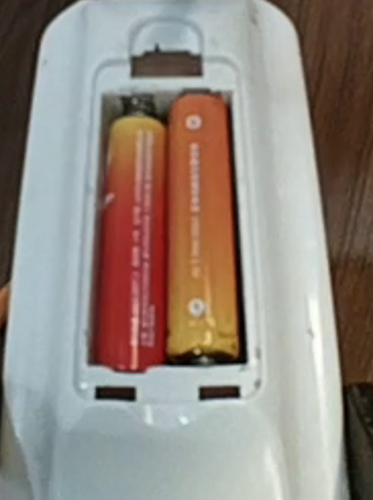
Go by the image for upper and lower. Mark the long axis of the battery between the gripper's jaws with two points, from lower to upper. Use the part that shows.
(207, 362) and (198, 92)
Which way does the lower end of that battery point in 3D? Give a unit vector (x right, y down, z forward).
x=0.02, y=0.92, z=-0.39
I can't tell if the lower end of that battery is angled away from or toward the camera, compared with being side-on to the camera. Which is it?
toward
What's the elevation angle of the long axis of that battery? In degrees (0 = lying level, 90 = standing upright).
7 degrees
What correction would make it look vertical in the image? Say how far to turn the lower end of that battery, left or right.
turn it 2 degrees left
